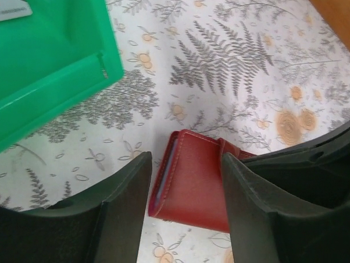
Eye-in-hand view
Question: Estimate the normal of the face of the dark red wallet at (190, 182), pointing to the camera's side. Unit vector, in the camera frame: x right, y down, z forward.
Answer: (0.35, -0.13, -0.93)

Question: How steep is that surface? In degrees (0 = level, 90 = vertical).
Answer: 6°.

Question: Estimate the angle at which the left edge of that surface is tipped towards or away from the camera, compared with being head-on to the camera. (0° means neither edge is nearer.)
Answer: 24° towards the camera.

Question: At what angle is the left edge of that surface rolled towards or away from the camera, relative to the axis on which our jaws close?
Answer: 24° towards the camera.

